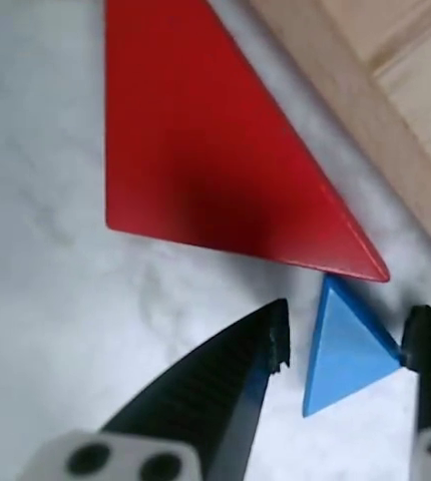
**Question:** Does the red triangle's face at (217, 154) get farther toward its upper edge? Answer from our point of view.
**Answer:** No

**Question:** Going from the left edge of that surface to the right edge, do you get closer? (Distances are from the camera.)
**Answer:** Yes

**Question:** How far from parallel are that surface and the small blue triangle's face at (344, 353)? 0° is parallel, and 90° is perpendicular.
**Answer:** 1°

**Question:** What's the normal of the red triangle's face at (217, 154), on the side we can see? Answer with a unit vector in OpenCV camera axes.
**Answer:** [-0.23, 0.44, -0.87]

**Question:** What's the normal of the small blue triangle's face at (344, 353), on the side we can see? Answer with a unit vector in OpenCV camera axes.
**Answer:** [-0.22, 0.44, -0.87]

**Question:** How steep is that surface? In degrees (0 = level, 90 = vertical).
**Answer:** 2°

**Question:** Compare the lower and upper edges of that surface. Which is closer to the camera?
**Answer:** The upper edge

